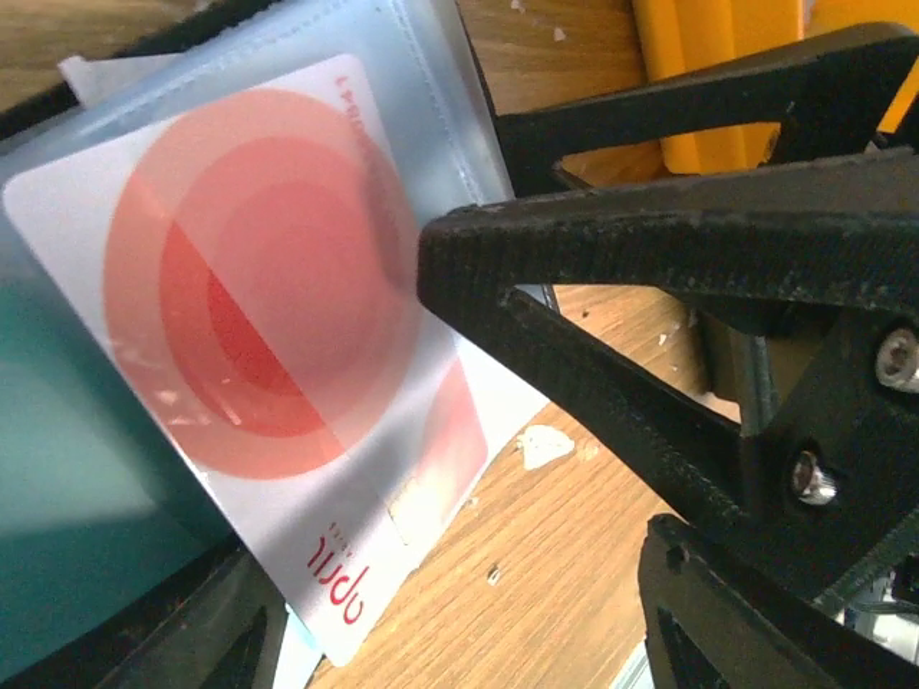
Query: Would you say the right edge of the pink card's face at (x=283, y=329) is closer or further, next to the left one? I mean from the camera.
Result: further
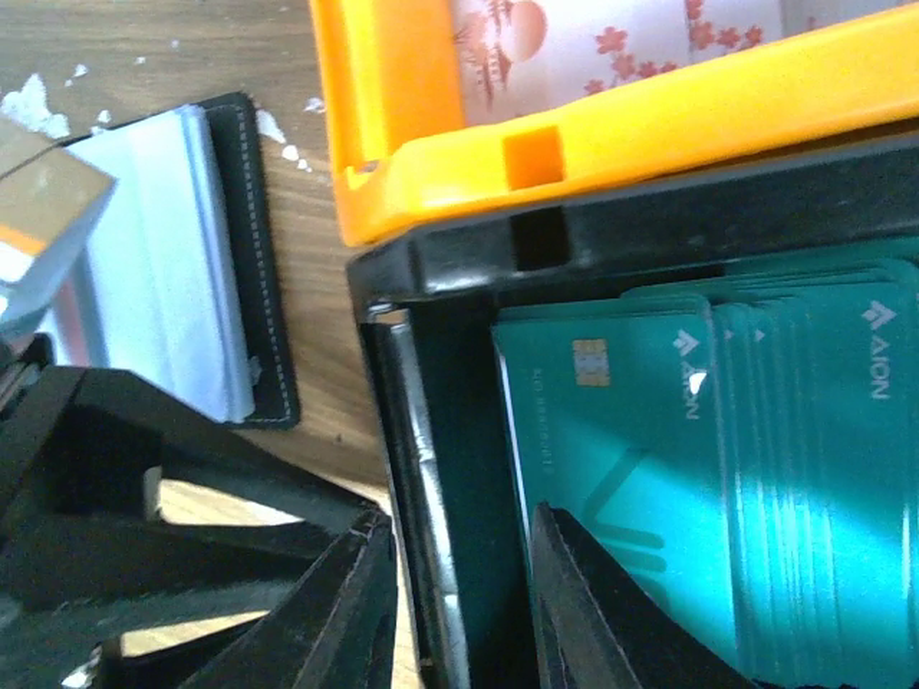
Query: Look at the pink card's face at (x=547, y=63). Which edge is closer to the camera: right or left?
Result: right
